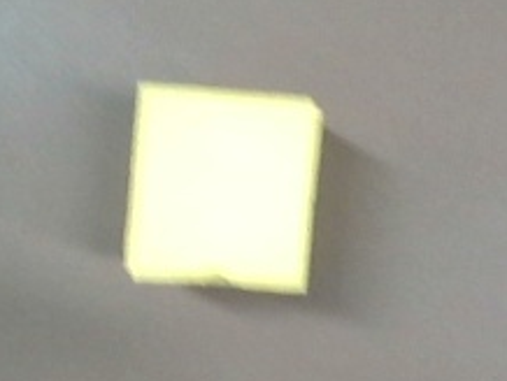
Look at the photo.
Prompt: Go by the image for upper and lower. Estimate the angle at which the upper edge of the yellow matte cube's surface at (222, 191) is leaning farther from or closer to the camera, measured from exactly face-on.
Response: 1° farther from the camera.

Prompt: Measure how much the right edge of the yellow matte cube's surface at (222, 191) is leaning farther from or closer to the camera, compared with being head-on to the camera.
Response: 6° closer to the camera.

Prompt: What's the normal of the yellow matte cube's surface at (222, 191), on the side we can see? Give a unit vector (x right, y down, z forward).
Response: x=-0.06, y=-0.02, z=-1.00

